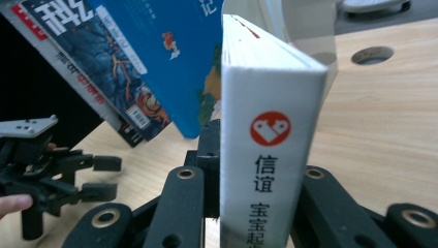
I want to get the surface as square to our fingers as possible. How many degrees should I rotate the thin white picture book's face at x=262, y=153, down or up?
Turn it up by 12°.
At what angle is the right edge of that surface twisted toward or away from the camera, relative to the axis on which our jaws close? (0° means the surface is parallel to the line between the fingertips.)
Toward by 4°.
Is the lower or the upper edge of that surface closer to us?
Upper.
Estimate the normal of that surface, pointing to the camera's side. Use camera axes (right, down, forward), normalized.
x=-0.06, y=0.49, z=-0.87
